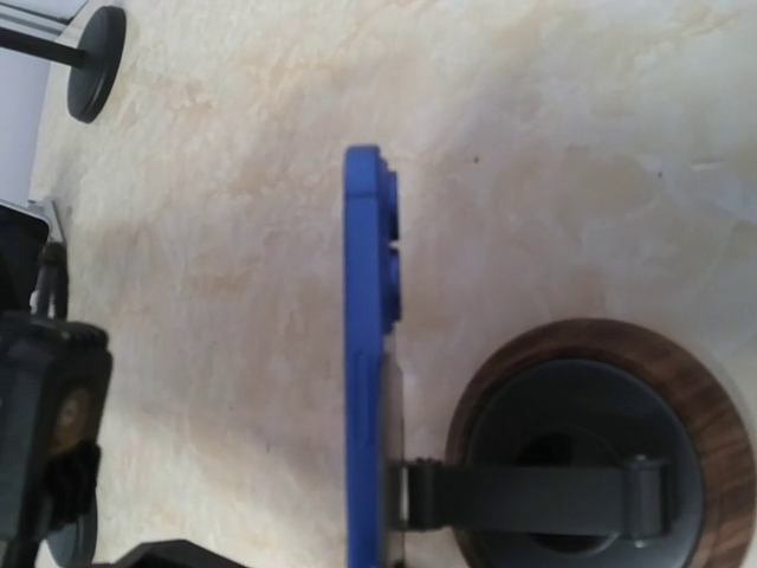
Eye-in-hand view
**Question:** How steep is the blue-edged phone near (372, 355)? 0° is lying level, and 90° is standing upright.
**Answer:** 3°.

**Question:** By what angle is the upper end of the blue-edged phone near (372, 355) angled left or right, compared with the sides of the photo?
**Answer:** 0°.

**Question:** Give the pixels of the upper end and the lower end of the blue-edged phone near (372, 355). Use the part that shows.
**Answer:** (373, 147) and (371, 567)

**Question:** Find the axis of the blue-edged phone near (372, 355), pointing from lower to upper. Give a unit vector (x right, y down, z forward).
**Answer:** (0.00, -0.98, 0.21)

